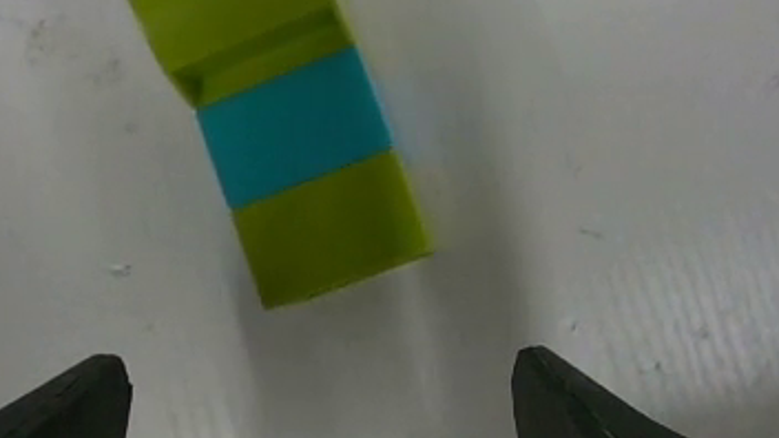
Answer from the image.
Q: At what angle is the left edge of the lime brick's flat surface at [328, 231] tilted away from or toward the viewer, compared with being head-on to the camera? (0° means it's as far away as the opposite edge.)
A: 10 degrees away.
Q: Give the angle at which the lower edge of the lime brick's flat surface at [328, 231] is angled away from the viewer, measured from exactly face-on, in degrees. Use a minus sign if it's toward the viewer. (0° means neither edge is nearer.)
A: -1
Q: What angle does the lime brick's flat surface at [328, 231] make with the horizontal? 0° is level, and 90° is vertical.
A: 1 degree.
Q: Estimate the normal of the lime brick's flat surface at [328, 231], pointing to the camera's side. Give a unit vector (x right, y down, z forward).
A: (-0.11, -0.02, -0.99)
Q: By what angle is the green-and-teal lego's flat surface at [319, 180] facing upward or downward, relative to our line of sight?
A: 3 degrees up.
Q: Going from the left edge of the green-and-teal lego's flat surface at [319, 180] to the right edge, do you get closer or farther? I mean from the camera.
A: Closer.
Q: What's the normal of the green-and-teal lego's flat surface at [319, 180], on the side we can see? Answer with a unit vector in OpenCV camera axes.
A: (-0.11, -0.01, -0.99)
